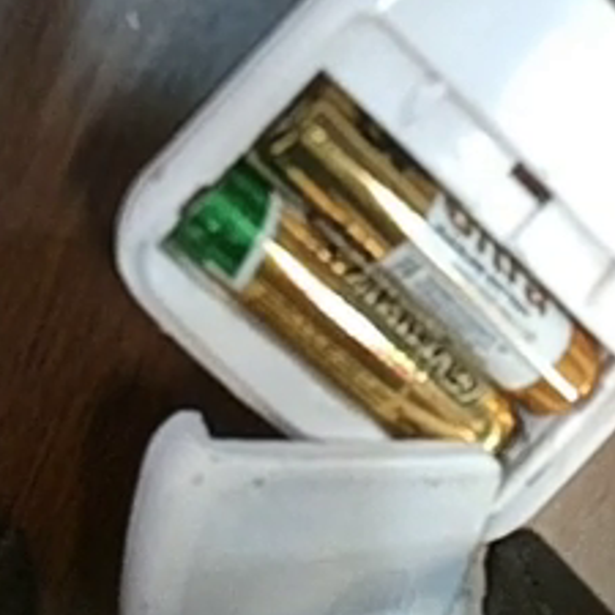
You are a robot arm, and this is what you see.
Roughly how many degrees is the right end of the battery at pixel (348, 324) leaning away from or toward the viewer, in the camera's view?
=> 22 degrees away from the viewer
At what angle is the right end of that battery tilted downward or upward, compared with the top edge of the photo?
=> 40 degrees downward
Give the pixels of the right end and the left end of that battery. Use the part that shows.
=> (503, 451) and (196, 195)
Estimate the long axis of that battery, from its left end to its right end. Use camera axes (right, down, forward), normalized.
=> x=0.73, y=0.61, z=0.31
